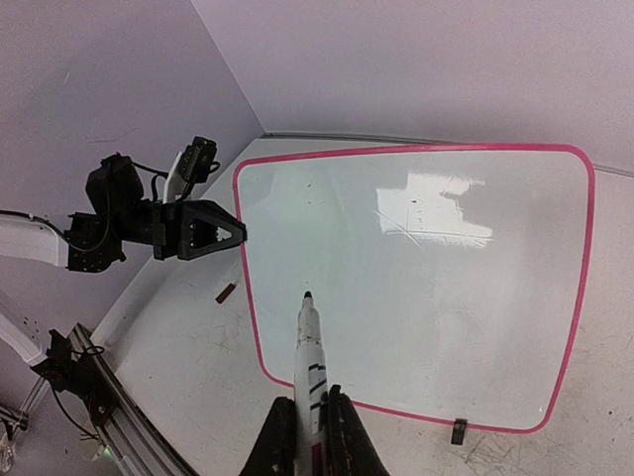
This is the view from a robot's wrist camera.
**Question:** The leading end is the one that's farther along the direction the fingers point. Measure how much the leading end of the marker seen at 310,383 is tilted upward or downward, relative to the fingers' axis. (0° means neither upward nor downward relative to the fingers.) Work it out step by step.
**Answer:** Ends: upper 311,292; lower 308,475
Axis, lower to upper (right, down, forward): x=-0.01, y=-0.46, z=0.89
Fingers: x=-0.02, y=-0.44, z=0.90
Result: upward by 1 degree

